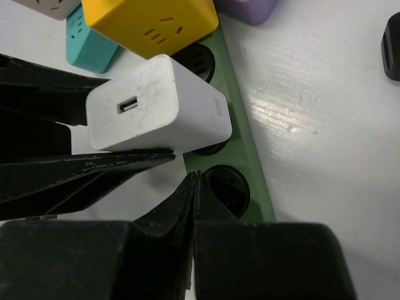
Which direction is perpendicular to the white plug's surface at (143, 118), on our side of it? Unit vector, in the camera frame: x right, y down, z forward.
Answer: [-0.45, -0.06, -0.89]
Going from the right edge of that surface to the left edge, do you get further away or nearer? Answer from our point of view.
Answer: Further away.
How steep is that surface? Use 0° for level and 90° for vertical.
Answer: 1°.
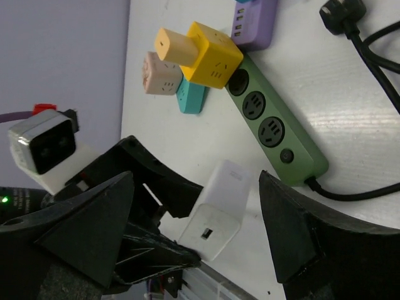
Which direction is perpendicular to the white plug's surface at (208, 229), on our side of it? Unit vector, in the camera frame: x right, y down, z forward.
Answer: [-0.22, 0.42, -0.88]
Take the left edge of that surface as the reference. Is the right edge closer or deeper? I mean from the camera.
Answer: Closer.
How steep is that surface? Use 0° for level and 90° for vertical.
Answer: 47°.
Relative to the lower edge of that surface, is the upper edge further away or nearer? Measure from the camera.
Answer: Nearer.
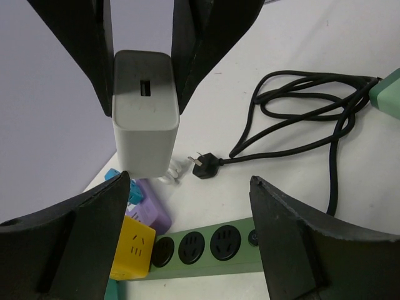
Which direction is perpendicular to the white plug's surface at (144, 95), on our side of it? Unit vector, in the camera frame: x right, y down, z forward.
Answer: [0.22, -0.48, -0.85]
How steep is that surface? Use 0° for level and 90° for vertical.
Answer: 51°.
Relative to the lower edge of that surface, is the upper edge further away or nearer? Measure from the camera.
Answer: Further away.
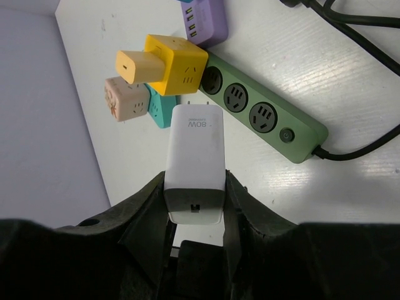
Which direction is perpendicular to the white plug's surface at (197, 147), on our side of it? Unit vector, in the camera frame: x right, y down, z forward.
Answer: [0.00, -0.62, -0.78]
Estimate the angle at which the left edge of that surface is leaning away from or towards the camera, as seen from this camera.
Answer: 0°.
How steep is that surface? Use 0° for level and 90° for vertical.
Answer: 66°.
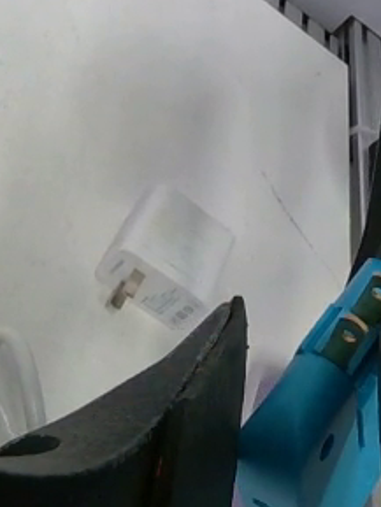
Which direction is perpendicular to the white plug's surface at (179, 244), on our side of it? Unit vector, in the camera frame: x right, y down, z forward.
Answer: [0.54, -0.47, -0.70]
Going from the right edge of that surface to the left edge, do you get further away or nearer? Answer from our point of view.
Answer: Nearer.
